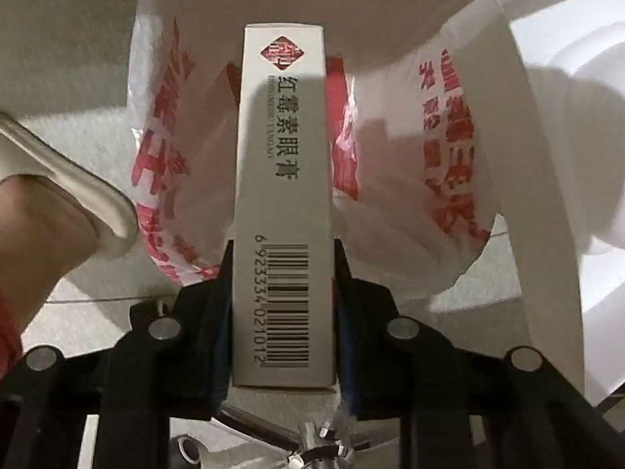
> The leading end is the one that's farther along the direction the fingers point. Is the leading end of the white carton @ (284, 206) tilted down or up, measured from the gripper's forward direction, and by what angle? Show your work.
Ends: upper (287, 24); lower (282, 387)
Axis, lower to upper (right, down, forward): x=0.00, y=-0.99, z=0.14
Fingers: x=-0.07, y=-0.46, z=0.89
Result: Up by 54°.
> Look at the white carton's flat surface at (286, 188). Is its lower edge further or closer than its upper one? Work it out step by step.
Normal (right, down, forward): x=0.08, y=-0.14, z=-0.99
Result: Closer.
